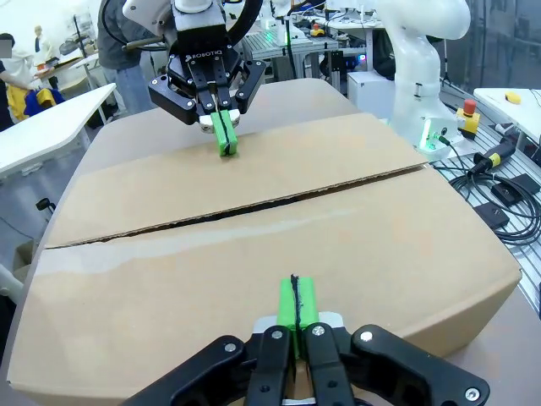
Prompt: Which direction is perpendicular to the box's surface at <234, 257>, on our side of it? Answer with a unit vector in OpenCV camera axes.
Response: x=-0.09, y=-0.71, z=-0.70

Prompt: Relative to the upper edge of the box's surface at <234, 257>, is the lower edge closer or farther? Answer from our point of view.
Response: Closer.

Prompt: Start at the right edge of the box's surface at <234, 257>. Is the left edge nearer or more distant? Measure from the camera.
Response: More distant.

